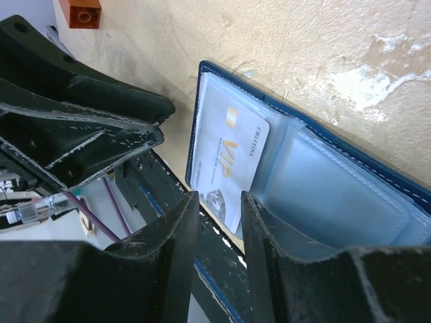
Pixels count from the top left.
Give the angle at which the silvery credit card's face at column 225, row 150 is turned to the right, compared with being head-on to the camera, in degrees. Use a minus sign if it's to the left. -54
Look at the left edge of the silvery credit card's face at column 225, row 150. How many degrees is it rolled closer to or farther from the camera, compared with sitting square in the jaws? 52 degrees farther
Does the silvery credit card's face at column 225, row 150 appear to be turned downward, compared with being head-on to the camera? yes
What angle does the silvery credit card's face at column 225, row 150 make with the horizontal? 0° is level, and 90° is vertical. 3 degrees
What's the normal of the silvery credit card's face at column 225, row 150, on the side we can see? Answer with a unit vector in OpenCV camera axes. x=-0.80, y=0.25, z=-0.54
